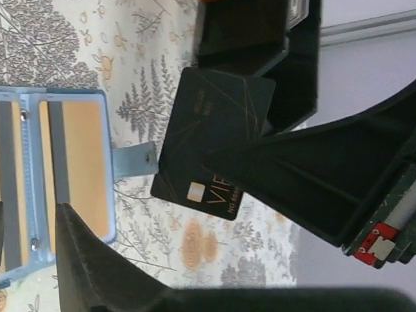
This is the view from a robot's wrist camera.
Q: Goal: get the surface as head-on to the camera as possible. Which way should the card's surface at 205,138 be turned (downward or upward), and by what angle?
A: Turn it downward by 4 degrees.
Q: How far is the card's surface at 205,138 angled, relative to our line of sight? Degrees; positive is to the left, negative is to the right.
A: 12
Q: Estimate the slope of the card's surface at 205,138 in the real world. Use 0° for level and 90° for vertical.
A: 79 degrees.
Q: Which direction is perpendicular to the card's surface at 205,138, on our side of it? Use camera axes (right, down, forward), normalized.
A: x=-0.20, y=-0.04, z=-0.98
